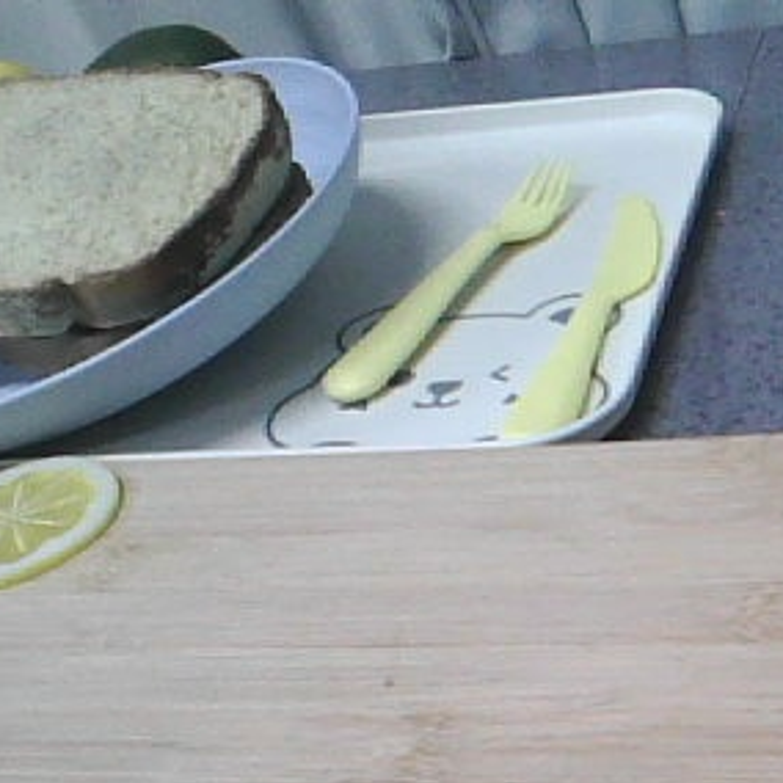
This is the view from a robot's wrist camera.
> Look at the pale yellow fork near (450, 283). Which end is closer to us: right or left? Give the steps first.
Ends: left (331, 397); right (570, 168)
Axis, right to left (right, down, forward): [-0.53, 0.54, -0.66]
Result: left
